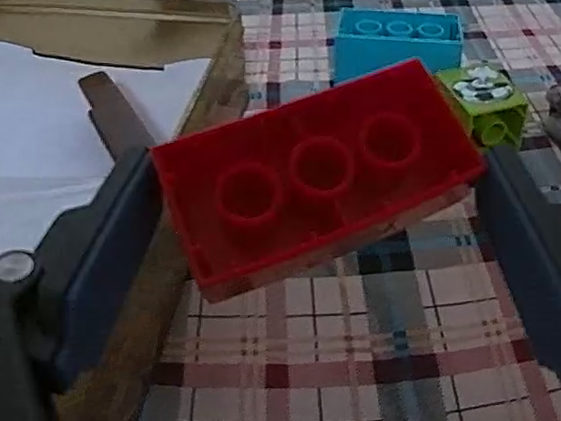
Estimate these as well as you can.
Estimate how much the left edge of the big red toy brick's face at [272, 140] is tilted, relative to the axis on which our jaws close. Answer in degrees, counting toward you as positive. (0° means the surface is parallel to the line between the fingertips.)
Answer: 7
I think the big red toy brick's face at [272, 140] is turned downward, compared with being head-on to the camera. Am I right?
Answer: Nope
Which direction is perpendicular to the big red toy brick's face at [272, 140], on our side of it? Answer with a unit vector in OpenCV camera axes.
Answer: [0.07, -0.21, -0.98]
